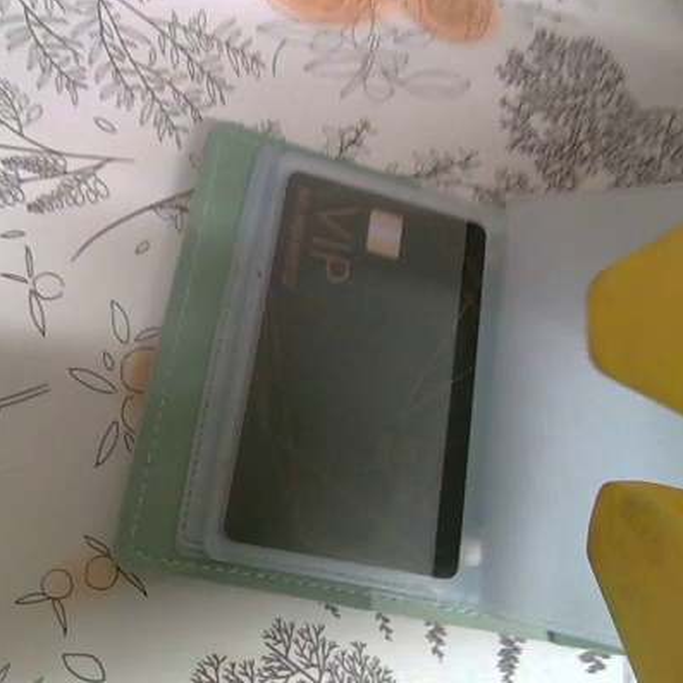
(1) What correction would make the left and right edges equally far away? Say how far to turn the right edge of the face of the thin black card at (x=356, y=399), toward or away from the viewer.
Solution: turn it toward the viewer by 21 degrees
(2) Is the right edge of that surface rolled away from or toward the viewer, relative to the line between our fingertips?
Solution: away
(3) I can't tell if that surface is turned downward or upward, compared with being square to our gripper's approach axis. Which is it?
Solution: up
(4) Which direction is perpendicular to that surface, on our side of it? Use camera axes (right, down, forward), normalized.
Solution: [0.33, -0.19, -0.92]
